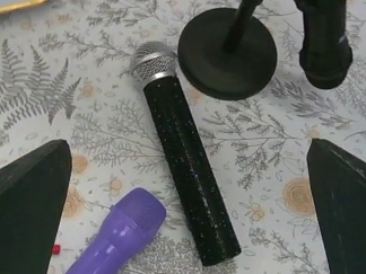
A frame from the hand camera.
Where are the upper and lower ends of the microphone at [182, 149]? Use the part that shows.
[145, 43] and [221, 261]
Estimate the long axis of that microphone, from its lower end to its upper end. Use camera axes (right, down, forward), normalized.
[-0.32, -0.91, 0.26]
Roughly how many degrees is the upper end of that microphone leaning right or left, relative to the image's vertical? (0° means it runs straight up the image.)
Left by 19°.
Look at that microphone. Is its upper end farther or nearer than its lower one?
Farther.
